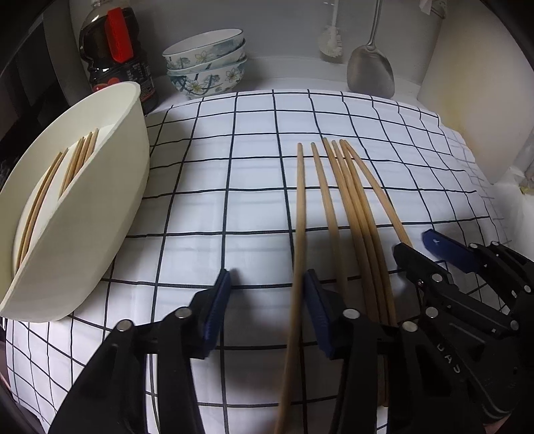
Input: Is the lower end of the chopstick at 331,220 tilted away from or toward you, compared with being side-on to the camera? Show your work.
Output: Ends: lower 343,300; upper 312,142
Axis, upper to lower (right, down, forward): x=0.02, y=0.85, z=-0.53
Result: Toward.
